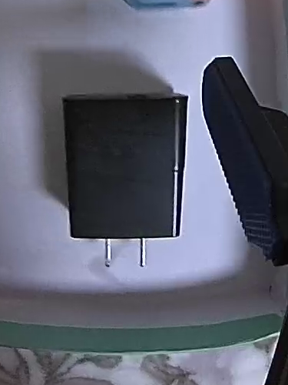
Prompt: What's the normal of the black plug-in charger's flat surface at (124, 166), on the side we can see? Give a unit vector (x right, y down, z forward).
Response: [0.02, 0.24, -0.97]

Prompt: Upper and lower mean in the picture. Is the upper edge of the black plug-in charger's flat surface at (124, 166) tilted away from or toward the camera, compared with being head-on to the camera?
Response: toward

